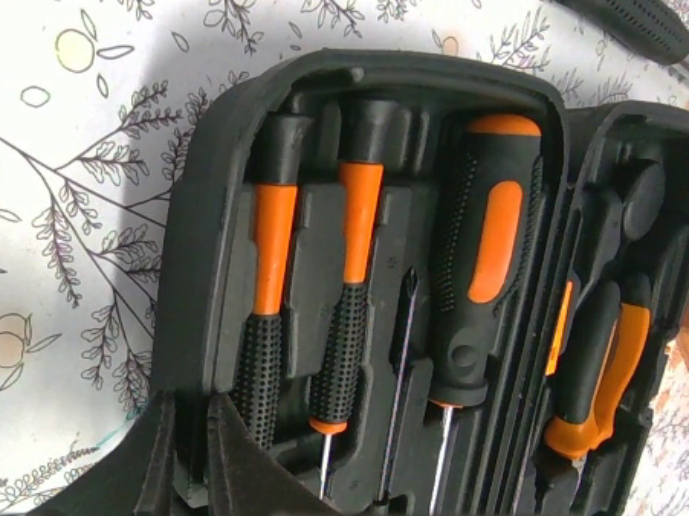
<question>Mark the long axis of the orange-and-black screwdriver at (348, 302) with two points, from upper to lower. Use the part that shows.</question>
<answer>(375, 99) and (321, 497)</answer>
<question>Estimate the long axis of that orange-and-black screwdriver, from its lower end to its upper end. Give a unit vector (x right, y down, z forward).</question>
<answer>(0.11, -0.98, -0.17)</answer>
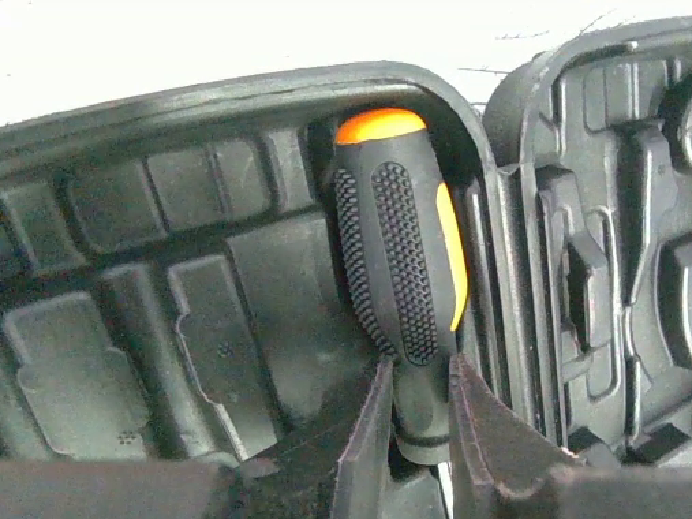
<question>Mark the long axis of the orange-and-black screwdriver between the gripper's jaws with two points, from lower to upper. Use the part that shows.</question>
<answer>(421, 365) and (372, 110)</answer>
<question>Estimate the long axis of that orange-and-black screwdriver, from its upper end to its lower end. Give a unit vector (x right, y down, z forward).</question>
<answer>(0.21, 0.95, 0.22)</answer>
